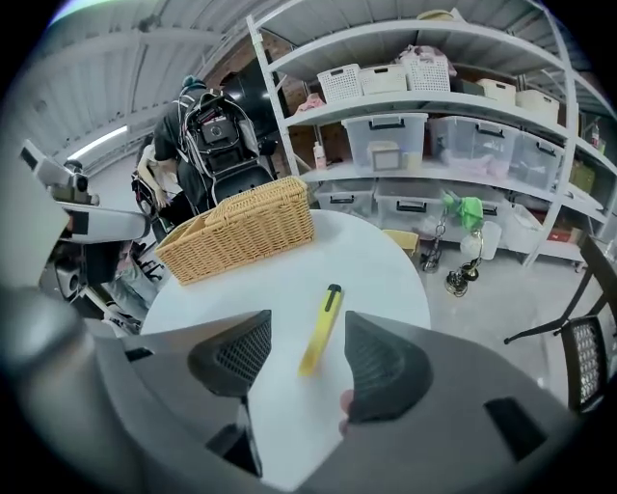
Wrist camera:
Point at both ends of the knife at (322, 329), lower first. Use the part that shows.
(304, 377) and (337, 284)
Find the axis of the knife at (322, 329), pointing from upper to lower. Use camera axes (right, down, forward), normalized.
[-0.38, 0.72, -0.58]
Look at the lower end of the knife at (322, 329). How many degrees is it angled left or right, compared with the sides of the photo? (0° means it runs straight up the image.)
20° left
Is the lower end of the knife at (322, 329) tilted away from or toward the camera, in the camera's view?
toward
